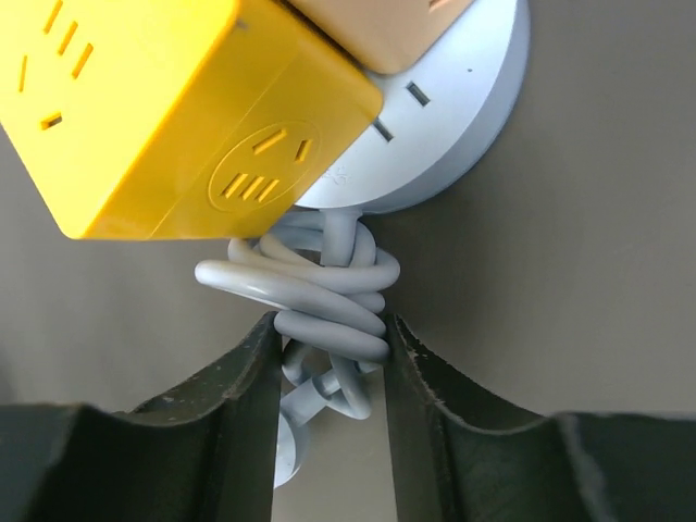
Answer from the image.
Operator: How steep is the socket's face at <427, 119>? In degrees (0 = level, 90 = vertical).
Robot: 1 degree.
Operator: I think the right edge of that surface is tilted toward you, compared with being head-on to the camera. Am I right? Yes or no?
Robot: Yes.
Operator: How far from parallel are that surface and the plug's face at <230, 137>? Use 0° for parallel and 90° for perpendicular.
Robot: 86 degrees.
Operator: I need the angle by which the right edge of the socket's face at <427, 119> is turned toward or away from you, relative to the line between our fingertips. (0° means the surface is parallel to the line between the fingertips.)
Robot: Toward me by 27 degrees.
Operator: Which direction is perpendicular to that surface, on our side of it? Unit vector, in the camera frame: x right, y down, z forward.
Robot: x=-0.43, y=0.08, z=-0.90
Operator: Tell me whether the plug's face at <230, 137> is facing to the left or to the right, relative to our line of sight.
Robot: To the right.
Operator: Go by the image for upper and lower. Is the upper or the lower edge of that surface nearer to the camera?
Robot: The upper edge.
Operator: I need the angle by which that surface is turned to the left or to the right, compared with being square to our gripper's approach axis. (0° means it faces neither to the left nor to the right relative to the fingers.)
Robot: To the right by 36 degrees.
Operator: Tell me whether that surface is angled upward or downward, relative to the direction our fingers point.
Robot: Downward.
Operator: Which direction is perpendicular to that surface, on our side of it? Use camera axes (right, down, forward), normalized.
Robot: x=0.57, y=0.77, z=-0.29
